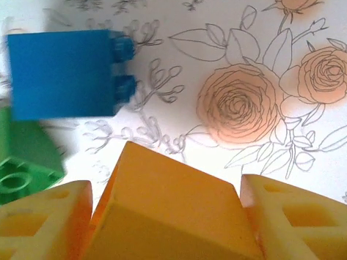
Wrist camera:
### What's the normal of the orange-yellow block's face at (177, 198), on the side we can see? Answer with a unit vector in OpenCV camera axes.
[0.45, -0.82, -0.35]

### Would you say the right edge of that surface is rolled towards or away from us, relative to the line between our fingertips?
away from us

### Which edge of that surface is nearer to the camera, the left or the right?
the left edge

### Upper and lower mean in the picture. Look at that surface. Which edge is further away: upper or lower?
the upper edge

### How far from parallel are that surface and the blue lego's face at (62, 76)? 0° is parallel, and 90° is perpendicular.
86°

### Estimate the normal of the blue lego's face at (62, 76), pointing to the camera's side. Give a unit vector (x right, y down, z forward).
[-0.01, 0.31, -0.95]

